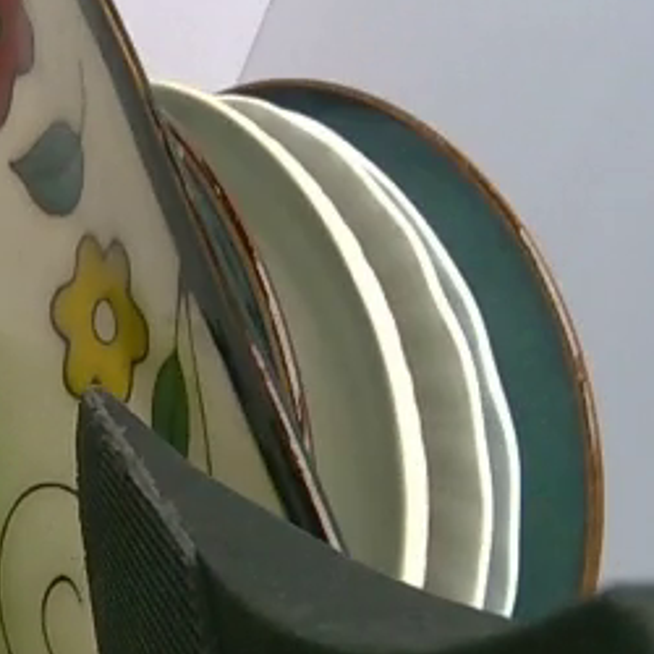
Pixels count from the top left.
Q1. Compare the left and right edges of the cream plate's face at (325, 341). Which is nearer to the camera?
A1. right

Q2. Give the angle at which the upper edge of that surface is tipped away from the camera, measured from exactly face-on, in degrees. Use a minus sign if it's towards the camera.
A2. 0

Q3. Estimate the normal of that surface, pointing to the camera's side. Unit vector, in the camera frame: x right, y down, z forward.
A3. x=-0.61, y=-0.01, z=-0.79

